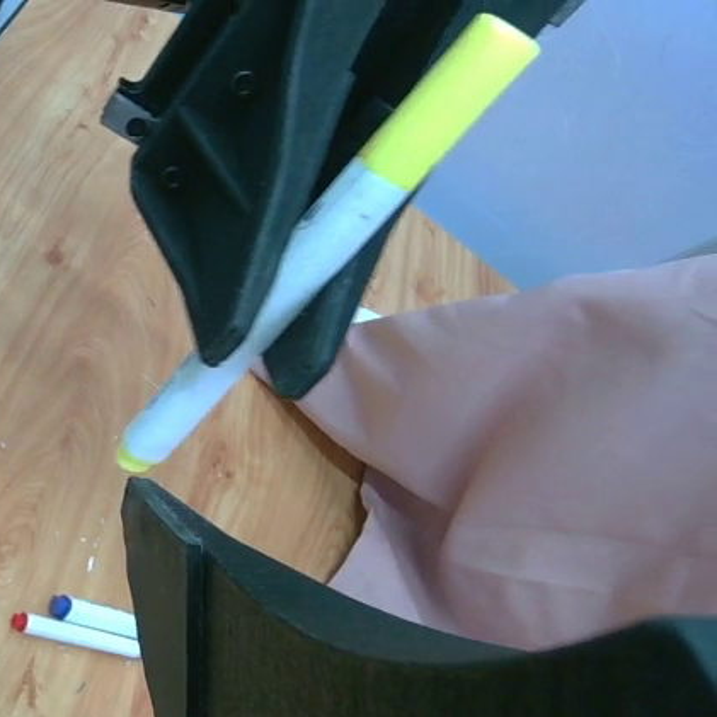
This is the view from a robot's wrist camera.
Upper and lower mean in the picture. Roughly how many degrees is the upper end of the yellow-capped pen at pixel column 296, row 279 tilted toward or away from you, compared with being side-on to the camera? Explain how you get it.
Ends: upper column 512, row 26; lower column 129, row 474
Axis, lower to upper (right, down, forward): x=0.64, y=-0.71, z=-0.29
Result: toward by 17 deg
